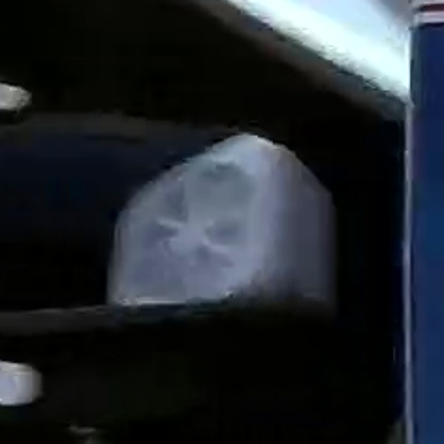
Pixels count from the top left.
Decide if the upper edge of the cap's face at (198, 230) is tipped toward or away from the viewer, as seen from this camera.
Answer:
Away from the viewer
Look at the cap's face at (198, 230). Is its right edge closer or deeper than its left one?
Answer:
Closer
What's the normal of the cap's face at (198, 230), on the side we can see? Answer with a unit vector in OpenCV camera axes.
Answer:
x=-0.46, y=-0.60, z=-0.66
